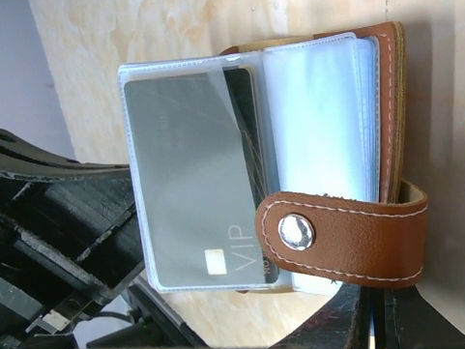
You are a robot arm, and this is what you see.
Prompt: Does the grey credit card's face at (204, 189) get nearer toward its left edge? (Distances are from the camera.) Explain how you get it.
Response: Normal (right, down, forward): x=-0.55, y=0.19, z=-0.81
Result: no

